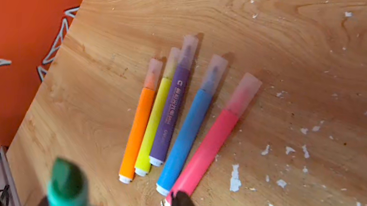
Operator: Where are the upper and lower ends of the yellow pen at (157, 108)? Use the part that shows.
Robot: (176, 47) and (137, 174)
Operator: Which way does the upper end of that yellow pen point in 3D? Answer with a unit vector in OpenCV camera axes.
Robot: x=0.30, y=-0.94, z=0.18
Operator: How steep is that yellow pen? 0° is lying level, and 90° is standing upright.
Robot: 1 deg
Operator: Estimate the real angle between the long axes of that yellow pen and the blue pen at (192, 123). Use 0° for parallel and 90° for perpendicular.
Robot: 12 deg
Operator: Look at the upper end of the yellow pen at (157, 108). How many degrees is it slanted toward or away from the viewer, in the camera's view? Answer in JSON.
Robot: {"direction": "away", "degrees": 8}
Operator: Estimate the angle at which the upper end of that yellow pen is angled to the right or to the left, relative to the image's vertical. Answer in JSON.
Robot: {"direction": "right", "degrees": 17}
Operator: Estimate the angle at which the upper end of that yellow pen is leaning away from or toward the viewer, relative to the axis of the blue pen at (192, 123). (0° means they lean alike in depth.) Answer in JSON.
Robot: {"direction": "away", "degrees": 8}
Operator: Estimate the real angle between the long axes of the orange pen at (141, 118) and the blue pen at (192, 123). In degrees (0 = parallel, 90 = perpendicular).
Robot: 15 deg
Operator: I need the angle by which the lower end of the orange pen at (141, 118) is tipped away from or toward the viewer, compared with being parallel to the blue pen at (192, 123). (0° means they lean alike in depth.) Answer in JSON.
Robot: {"direction": "toward", "degrees": 11}
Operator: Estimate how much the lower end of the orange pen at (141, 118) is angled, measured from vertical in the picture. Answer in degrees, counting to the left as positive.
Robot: 16
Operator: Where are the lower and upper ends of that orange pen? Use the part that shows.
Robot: (123, 182) and (157, 59)
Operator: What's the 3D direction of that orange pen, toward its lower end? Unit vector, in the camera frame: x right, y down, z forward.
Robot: x=-0.26, y=0.94, z=-0.21
